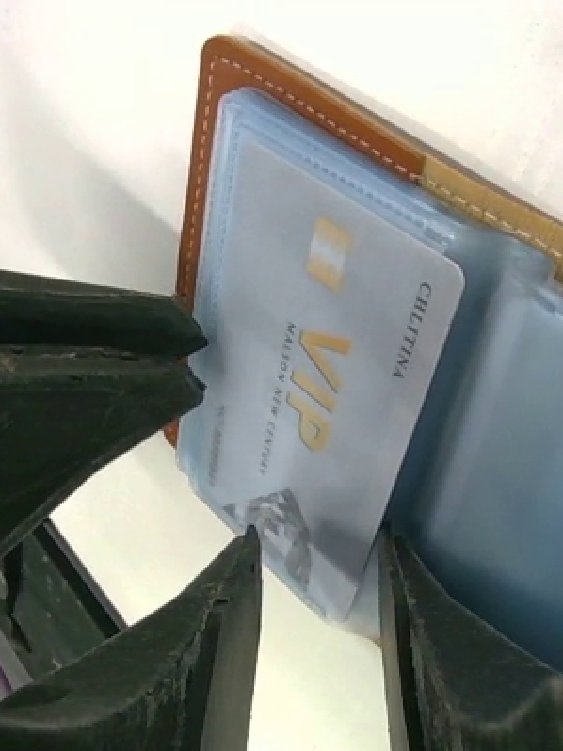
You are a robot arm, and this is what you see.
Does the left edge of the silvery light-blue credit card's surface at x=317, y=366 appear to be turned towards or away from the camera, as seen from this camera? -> Away from the camera.
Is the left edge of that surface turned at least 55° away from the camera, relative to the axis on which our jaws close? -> No.
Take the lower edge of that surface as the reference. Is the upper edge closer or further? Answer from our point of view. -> Closer.
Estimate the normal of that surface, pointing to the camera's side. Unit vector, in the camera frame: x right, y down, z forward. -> (-0.77, 0.23, -0.59)
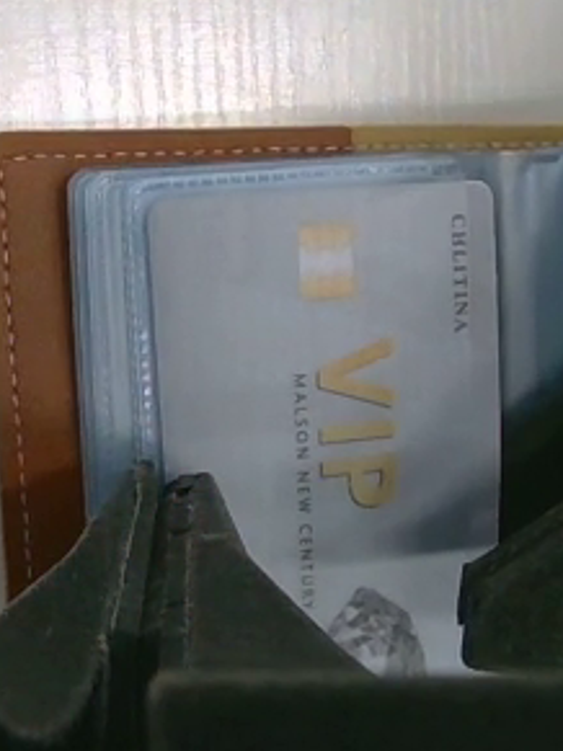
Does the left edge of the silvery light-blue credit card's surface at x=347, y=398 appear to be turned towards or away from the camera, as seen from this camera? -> Towards the camera.
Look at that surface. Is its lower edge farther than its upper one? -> Yes.
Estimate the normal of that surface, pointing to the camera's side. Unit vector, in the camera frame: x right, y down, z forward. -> (0.36, 0.17, -0.92)
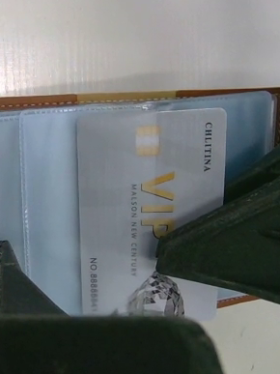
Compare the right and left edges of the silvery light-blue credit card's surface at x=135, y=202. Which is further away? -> The right edge.
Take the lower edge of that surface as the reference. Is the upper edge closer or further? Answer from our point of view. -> Closer.
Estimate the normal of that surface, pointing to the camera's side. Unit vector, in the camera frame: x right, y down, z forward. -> (0.18, 0.20, -0.96)
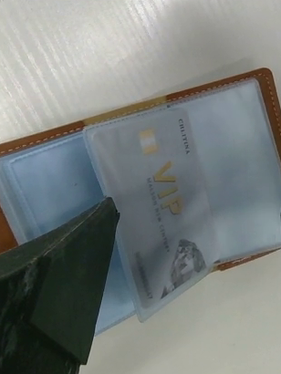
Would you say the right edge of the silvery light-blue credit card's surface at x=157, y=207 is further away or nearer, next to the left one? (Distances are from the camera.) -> Further away.
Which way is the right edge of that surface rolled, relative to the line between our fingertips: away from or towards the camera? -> Away from the camera.
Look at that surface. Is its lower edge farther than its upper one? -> Yes.
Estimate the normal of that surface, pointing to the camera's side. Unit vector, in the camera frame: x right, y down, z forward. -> (0.51, 0.08, -0.86)
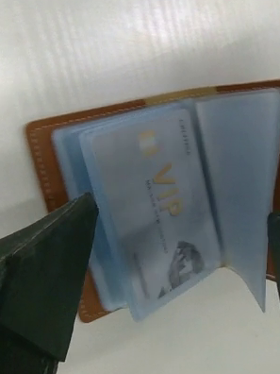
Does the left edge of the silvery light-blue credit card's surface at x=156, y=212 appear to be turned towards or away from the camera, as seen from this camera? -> Towards the camera.
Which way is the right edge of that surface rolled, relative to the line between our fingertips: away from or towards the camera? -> Away from the camera.
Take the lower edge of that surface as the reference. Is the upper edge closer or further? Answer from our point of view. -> Closer.
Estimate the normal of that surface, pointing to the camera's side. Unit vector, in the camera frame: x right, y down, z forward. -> (0.32, 0.17, -0.93)
